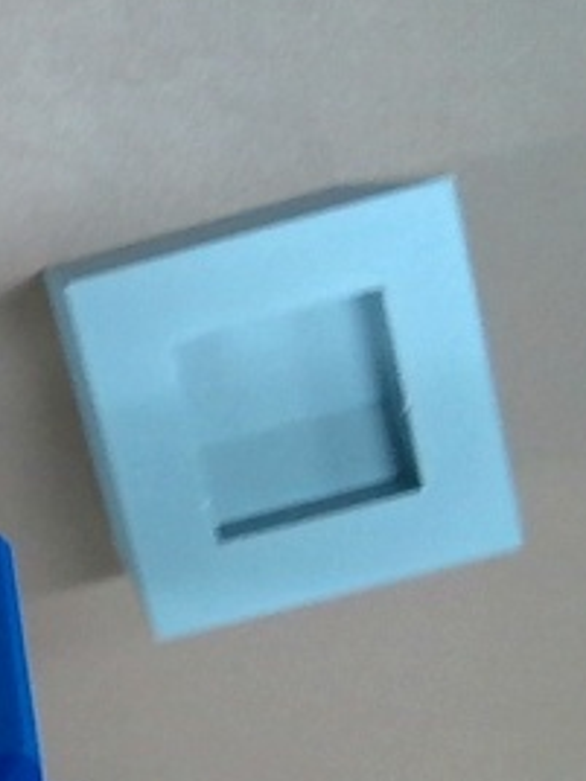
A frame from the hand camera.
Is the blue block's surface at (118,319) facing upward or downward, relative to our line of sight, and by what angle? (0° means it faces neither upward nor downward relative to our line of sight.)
Downward by 7 deg
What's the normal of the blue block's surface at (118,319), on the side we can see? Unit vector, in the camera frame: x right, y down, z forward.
x=0.26, y=0.18, z=-0.95
